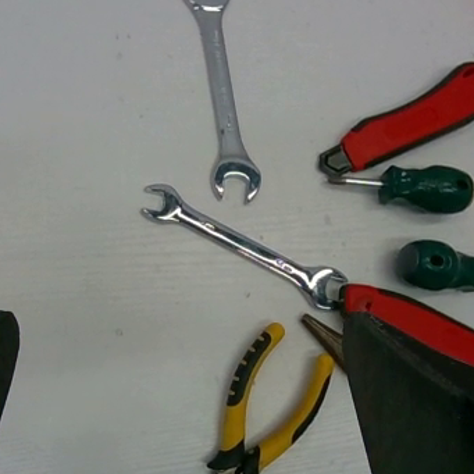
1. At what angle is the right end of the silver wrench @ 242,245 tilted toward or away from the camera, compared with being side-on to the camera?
8° away from the camera
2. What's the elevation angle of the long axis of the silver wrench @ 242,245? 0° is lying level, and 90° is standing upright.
0°
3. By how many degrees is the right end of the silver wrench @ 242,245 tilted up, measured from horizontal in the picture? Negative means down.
-27
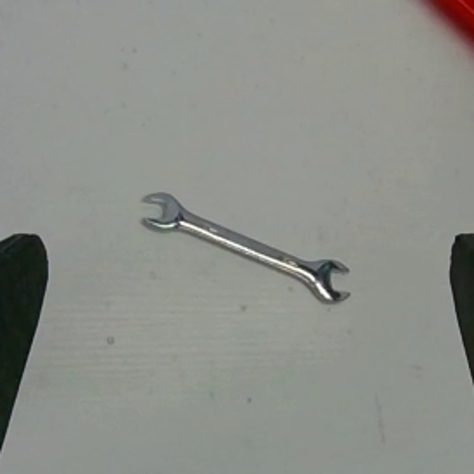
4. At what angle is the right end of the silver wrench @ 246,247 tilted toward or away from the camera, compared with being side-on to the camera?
14° away from the camera
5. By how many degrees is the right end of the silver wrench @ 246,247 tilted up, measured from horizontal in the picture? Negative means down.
-22
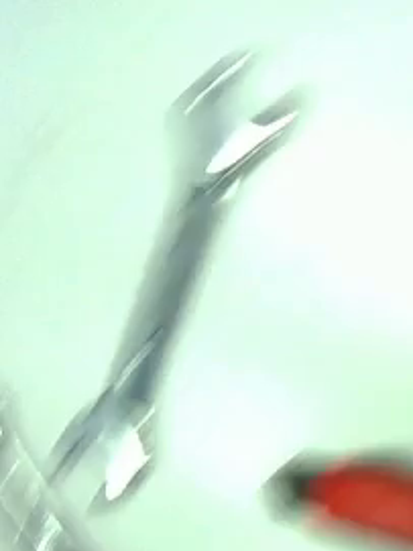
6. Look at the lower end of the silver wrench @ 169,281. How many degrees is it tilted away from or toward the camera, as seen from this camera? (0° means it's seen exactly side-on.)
4° away from the camera
